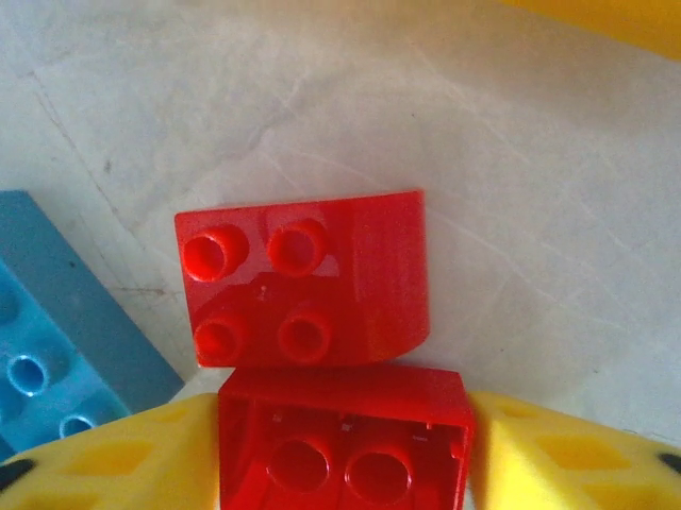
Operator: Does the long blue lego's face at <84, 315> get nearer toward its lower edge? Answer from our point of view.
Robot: yep
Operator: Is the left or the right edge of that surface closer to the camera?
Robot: left
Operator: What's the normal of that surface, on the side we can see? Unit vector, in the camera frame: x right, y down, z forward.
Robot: [0.78, -0.58, -0.23]
